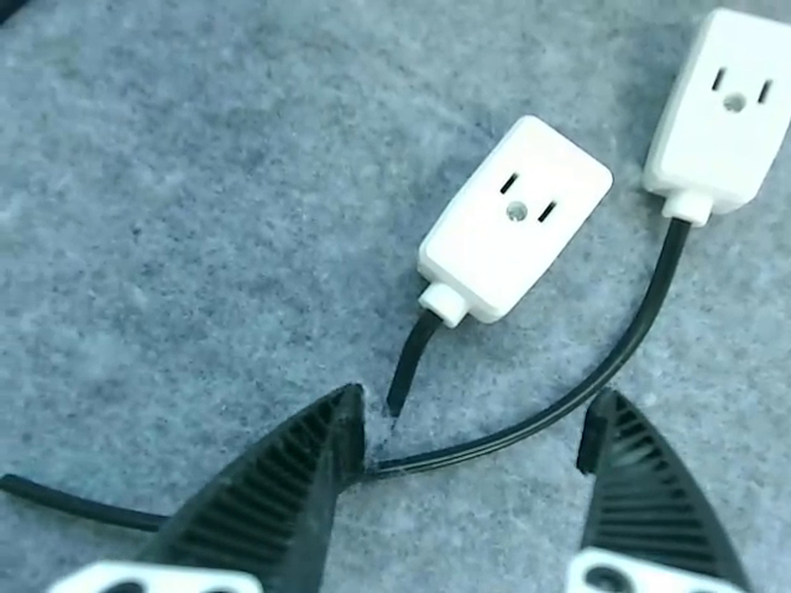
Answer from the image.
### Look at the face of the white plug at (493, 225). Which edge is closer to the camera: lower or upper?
The lower edge

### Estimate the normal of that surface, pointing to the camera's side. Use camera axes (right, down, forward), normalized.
x=0.04, y=-0.19, z=-0.98

